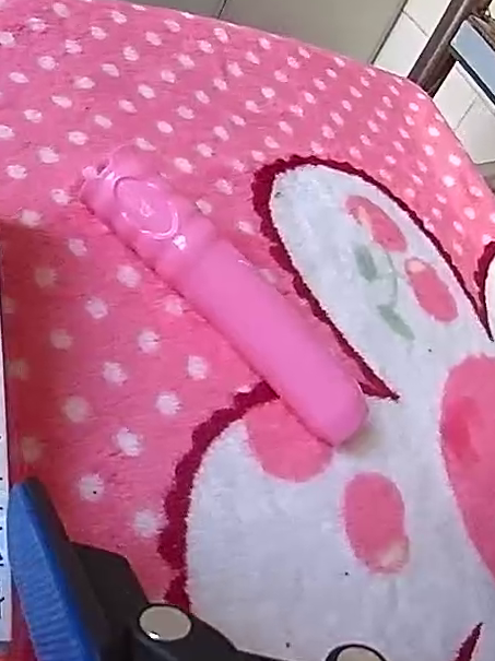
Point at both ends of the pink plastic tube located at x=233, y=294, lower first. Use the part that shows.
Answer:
x=356, y=431 and x=98, y=167
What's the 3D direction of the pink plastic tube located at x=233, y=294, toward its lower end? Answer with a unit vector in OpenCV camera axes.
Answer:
[0.71, 0.71, 0.06]
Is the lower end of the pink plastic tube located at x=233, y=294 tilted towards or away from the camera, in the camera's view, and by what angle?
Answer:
0 degrees
